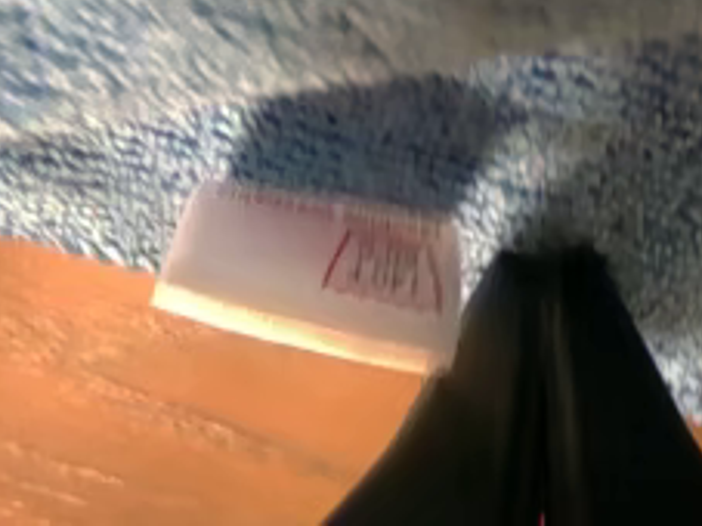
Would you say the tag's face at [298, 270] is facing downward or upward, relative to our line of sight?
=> up
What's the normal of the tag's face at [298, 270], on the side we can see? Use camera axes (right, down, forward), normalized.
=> (0.02, -0.43, -0.90)
